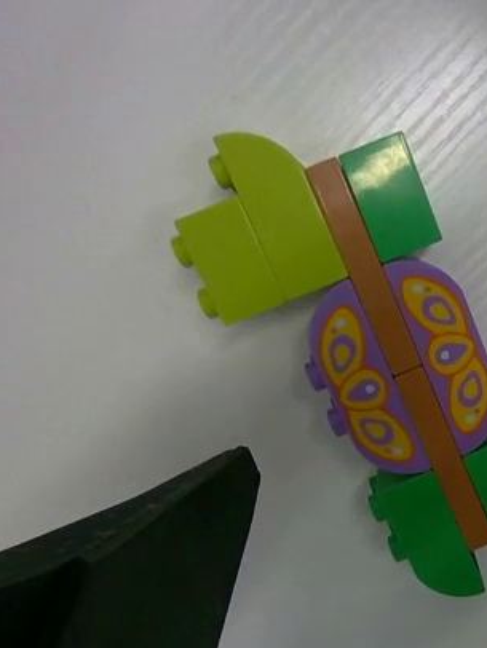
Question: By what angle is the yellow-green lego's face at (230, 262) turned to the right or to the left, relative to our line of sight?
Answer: 14° to the left

